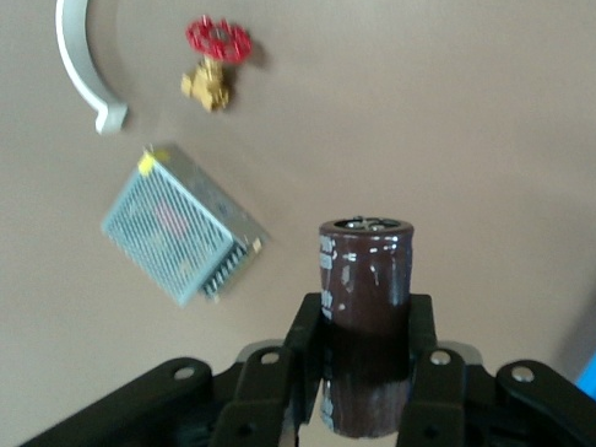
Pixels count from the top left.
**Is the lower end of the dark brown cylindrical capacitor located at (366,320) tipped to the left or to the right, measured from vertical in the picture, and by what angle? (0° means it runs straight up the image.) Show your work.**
Ends: lower (361,437); upper (371,218)
Result: to the left by 3 degrees

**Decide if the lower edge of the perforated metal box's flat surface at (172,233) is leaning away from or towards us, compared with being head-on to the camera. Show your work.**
Normal (right, down, forward): x=-0.42, y=0.36, z=-0.83
Result: away from us

